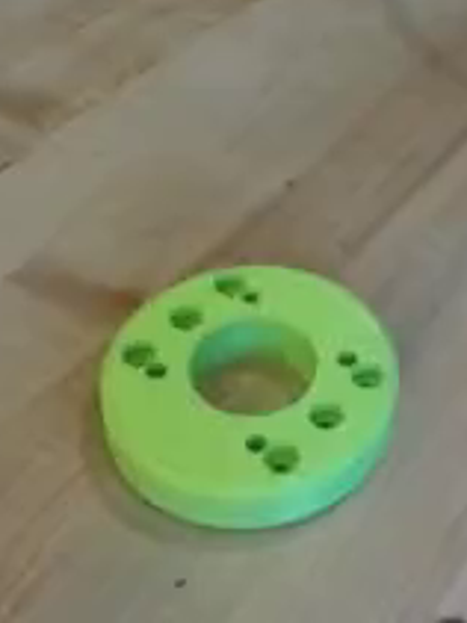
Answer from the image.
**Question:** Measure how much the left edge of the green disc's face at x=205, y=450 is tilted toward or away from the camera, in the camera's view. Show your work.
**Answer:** Normal (right, down, forward): (-0.02, -0.67, -0.74)
Result: Away by 3 deg

